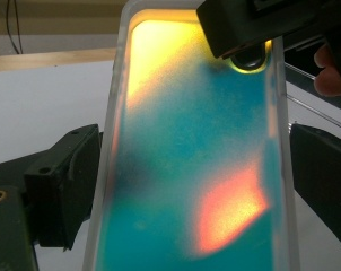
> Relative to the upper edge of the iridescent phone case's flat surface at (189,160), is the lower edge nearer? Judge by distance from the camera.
yes
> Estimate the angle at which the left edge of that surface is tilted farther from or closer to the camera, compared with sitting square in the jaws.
farther by 1 degree
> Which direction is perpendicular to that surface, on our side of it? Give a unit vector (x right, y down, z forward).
(-0.01, -0.28, -0.96)
